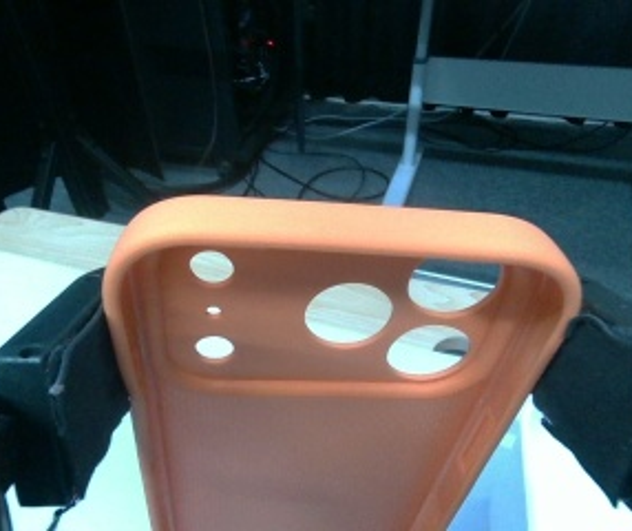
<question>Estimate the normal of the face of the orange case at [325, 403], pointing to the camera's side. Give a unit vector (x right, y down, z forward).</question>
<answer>x=0.07, y=0.51, z=-0.86</answer>
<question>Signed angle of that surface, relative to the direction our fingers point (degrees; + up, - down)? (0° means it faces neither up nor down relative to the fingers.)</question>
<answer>-12</answer>
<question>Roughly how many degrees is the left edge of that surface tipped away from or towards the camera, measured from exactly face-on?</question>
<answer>7° towards</answer>
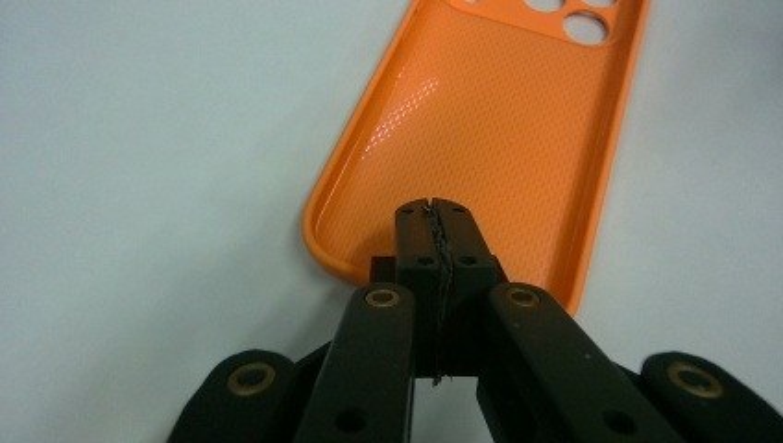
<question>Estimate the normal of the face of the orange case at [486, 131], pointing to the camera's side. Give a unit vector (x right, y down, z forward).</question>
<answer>x=0.00, y=-0.37, z=-0.93</answer>
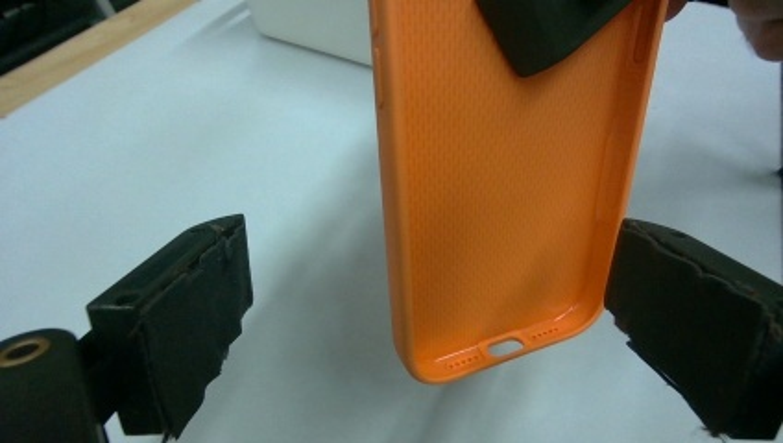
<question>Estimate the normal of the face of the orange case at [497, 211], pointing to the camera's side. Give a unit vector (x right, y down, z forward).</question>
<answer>x=0.32, y=0.34, z=-0.89</answer>
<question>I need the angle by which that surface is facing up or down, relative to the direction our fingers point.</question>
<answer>3° down</answer>
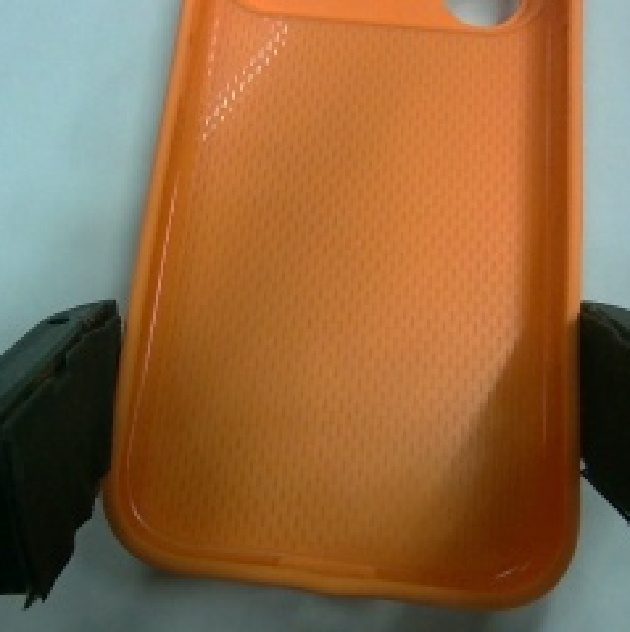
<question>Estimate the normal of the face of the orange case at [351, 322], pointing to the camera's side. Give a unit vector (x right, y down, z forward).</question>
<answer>x=0.02, y=-0.23, z=-0.97</answer>
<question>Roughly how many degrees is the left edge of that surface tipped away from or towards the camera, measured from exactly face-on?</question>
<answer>5° towards</answer>
